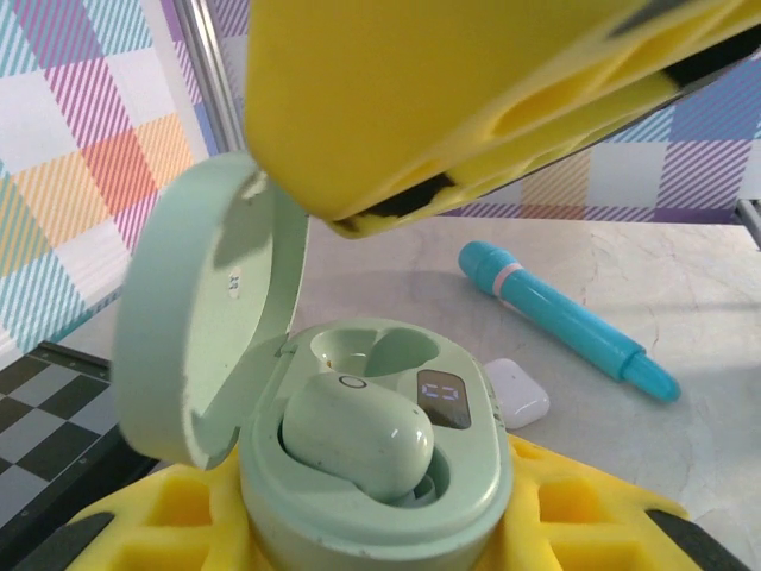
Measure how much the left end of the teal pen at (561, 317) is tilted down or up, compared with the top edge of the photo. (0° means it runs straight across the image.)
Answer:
Up by 35 deg.
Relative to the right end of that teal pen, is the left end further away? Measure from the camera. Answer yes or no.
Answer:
Yes.
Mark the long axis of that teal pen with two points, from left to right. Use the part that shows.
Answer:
(462, 249) and (678, 398)
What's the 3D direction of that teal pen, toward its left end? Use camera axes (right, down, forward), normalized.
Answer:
[-0.49, -0.48, 0.73]
